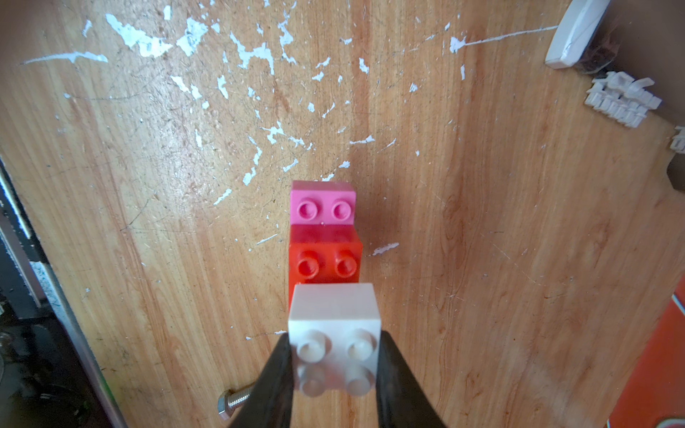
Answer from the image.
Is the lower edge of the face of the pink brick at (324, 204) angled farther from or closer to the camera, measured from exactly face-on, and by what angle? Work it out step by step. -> Normal (right, down, forward): x=0.15, y=0.21, z=-0.97
Result: 10 degrees farther from the camera
